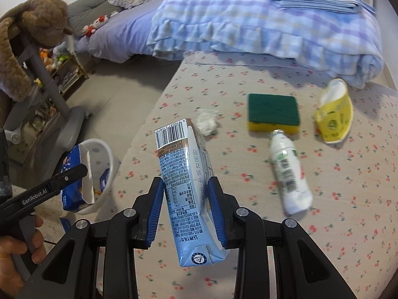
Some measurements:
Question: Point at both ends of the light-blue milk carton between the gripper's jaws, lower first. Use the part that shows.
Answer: 198,266 and 177,120

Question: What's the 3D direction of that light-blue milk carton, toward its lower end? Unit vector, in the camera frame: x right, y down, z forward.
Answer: x=0.17, y=0.91, z=-0.39

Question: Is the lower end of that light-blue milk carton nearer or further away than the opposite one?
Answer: nearer

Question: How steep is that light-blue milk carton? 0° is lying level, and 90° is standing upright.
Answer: 6°

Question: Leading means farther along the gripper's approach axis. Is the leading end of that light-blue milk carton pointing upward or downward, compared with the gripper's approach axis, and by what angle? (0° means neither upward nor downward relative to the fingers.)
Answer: 48° up

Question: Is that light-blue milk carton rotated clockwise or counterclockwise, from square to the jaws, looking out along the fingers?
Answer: CCW

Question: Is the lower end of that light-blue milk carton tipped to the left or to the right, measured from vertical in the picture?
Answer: right

